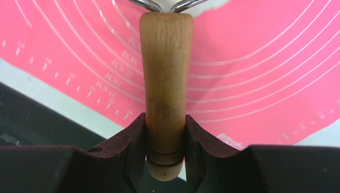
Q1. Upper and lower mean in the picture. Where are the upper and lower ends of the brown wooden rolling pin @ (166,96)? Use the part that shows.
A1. (166,12) and (165,180)

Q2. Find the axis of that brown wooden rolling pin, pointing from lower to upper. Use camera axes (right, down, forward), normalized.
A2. [0.02, -0.90, -0.44]

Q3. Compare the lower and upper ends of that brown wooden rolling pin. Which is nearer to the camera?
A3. Upper.

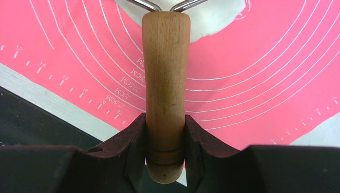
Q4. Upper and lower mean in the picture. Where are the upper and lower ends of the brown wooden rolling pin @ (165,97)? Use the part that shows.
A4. (164,11) and (166,183)

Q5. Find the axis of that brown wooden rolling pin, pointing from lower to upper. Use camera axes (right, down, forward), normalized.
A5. [-0.01, -0.95, -0.31]

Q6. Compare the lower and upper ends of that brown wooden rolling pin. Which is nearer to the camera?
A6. Upper.

